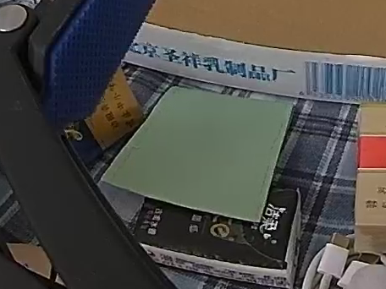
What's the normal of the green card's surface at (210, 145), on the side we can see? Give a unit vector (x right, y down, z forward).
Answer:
x=-0.09, y=-0.76, z=-0.64
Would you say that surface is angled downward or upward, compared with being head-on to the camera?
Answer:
Up
